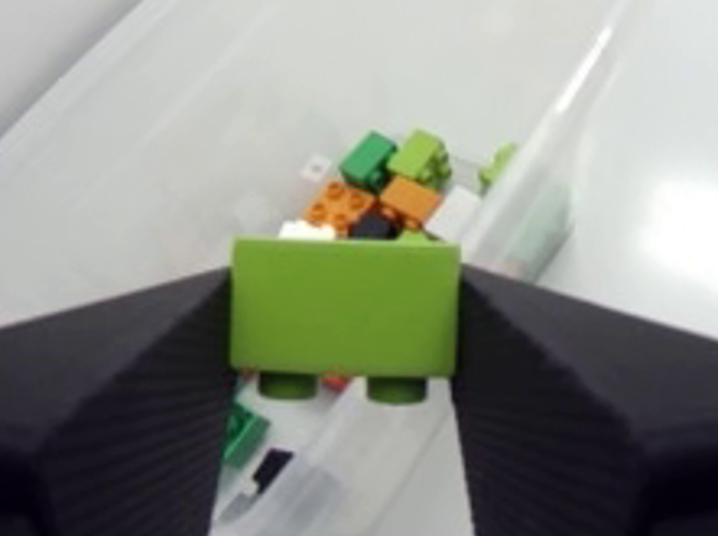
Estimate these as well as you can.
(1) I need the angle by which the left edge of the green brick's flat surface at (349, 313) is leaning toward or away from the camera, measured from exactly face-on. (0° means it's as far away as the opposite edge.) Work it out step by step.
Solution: Normal (right, down, forward): [-0.01, 0.10, -1.00]
Result: Away by 1 degree.
